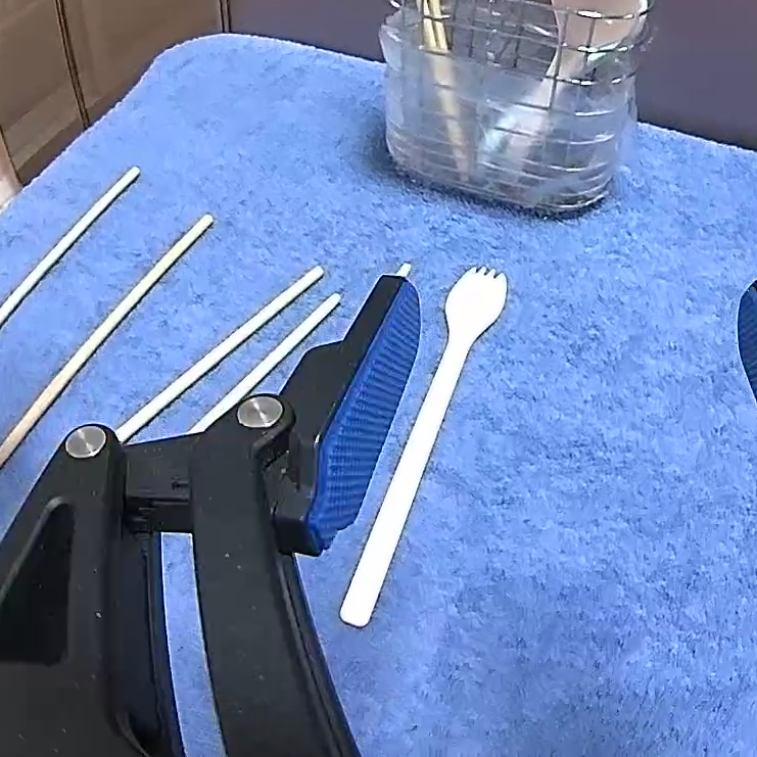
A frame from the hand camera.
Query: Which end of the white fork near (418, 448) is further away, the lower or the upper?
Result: upper
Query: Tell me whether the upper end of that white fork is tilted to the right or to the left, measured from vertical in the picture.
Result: right
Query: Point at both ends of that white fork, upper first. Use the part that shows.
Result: (488, 267) and (352, 625)
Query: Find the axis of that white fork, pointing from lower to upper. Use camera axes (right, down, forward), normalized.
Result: (0.38, -0.80, 0.47)
